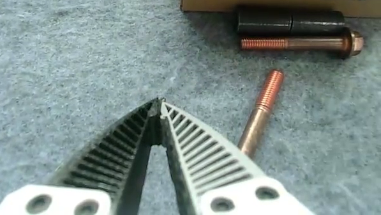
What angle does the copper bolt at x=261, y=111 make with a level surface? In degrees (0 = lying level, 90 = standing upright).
3 deg
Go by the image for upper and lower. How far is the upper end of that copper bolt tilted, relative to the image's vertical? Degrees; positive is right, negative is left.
22
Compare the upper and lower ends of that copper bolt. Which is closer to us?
lower
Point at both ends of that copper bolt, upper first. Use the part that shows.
x=278, y=70 and x=244, y=154
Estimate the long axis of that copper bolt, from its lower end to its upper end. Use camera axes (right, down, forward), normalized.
[0.45, -0.84, 0.31]
